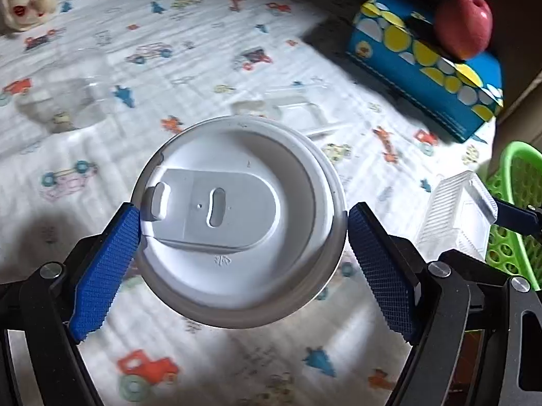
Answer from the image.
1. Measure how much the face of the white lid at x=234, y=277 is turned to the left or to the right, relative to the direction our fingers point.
To the left by 5 degrees.
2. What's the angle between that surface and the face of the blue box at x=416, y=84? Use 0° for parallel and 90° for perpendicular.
76 degrees.
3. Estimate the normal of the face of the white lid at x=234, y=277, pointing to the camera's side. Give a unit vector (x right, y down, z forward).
(0.03, -0.18, -0.98)
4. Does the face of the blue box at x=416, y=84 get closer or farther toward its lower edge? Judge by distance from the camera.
Farther.
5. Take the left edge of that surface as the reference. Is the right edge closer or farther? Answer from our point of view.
Closer.
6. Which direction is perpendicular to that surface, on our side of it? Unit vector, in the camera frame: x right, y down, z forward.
(-0.60, 0.70, -0.39)
